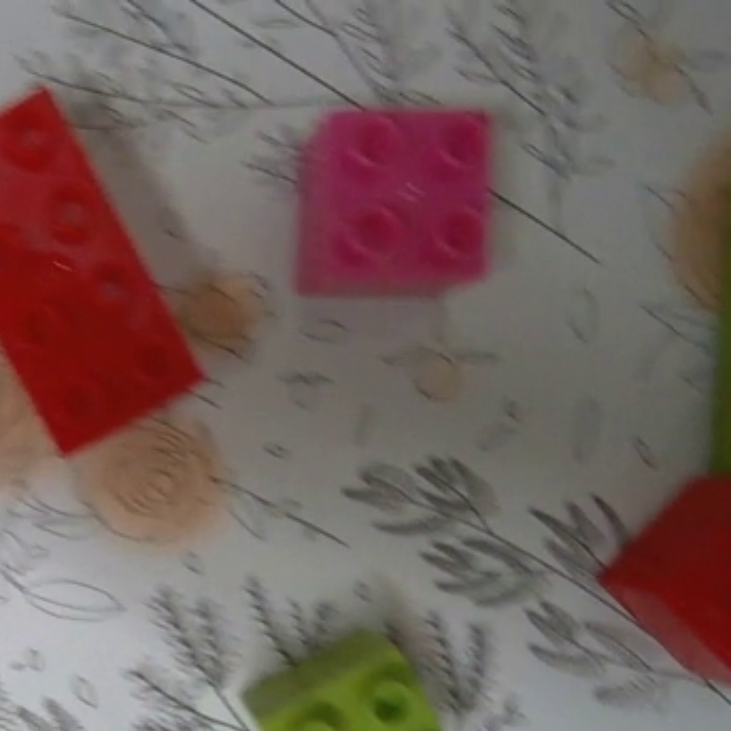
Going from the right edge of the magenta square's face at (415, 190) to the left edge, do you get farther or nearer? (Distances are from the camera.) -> Nearer
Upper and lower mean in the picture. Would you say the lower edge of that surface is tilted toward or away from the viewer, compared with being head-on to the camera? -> Toward
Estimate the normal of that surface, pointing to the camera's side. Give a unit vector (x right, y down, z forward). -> (0.28, -0.08, -0.96)
